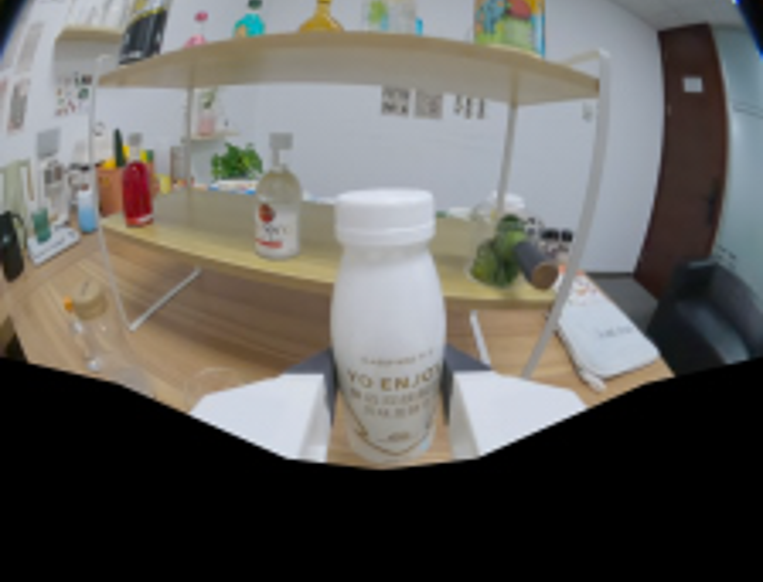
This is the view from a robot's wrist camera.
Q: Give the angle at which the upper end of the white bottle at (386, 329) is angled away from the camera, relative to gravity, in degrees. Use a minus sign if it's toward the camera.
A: 13
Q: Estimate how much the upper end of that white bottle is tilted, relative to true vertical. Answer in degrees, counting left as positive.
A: 9
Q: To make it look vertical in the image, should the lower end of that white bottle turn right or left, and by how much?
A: Turn it left by 2°.
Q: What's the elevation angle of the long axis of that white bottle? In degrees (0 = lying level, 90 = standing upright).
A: 74°.
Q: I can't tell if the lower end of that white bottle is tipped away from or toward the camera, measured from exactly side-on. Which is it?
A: Away.
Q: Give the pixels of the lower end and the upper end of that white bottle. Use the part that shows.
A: (390, 461) and (382, 191)
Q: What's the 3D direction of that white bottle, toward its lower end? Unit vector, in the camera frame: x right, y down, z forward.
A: (0.03, 0.95, 0.33)
